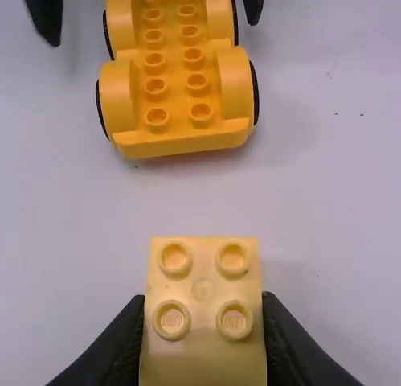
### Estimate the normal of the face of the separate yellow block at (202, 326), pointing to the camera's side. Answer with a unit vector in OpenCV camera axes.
(0.00, -0.41, -0.91)

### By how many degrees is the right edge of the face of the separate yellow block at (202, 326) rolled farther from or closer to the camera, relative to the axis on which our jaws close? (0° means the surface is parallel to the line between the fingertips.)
farther from the camera by 1 deg

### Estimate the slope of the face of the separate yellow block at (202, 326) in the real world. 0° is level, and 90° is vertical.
7 deg

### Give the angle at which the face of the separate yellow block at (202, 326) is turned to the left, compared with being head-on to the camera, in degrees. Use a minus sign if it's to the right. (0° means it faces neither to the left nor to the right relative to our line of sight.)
0

